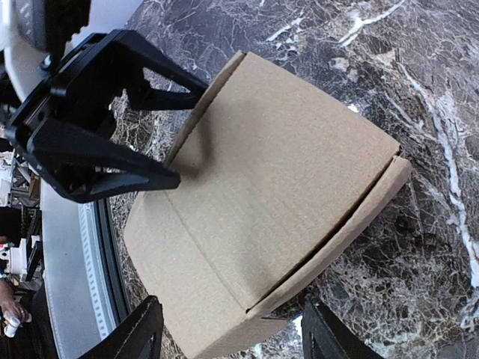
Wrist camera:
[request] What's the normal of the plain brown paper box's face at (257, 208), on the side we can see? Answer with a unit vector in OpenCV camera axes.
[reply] x=-0.55, y=-0.18, z=-0.82
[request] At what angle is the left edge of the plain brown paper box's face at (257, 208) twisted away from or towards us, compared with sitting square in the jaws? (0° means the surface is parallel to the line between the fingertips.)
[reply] 34 degrees away.
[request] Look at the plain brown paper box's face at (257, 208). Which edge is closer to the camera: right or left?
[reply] Right.
